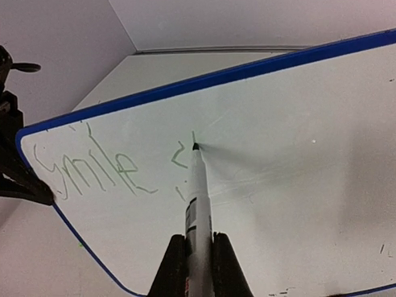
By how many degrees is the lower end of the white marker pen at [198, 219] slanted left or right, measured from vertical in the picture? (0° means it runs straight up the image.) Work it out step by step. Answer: Ends: lower [199, 296]; upper [198, 142]
Result: 0 deg
